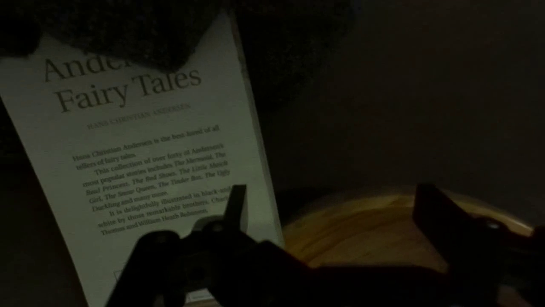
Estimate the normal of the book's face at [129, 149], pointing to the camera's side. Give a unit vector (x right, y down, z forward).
x=0.07, y=0.31, z=-0.95
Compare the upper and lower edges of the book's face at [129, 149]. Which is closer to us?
upper
